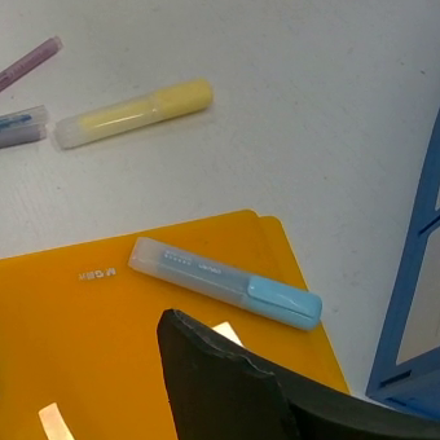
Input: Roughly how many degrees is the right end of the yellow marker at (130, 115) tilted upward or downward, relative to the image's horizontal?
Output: 17° up
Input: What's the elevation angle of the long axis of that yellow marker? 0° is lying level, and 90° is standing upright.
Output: 4°
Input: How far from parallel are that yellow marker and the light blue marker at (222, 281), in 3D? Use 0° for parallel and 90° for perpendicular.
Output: 39°
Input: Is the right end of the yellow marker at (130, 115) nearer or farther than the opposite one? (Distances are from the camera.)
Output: Farther
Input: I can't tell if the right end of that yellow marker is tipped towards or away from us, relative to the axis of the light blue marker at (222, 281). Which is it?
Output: Away
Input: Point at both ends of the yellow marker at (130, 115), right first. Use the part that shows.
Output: (212, 90) and (55, 139)
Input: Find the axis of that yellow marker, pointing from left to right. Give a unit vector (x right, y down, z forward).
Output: x=0.92, y=-0.28, z=0.29
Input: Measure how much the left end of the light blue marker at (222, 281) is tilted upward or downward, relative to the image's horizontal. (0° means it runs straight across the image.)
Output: 19° up
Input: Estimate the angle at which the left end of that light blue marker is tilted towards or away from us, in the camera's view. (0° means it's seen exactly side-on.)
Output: 3° towards
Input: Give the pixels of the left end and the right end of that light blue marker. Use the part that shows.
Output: (132, 250) and (322, 317)
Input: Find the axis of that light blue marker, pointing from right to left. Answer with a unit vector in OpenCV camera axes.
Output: x=-0.94, y=-0.33, z=-0.01
